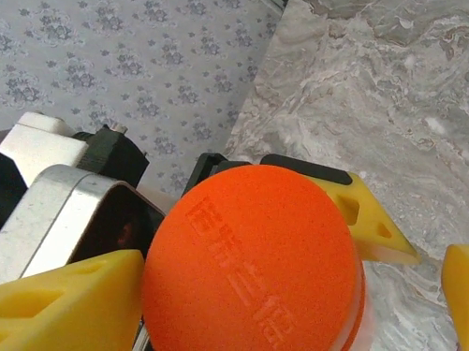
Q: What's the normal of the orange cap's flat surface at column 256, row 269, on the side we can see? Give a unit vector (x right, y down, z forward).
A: (-0.24, -0.35, -0.91)
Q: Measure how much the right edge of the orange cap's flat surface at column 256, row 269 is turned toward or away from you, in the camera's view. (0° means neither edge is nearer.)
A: toward me by 11 deg
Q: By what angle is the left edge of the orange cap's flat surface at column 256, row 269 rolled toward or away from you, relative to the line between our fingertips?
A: away from me by 5 deg
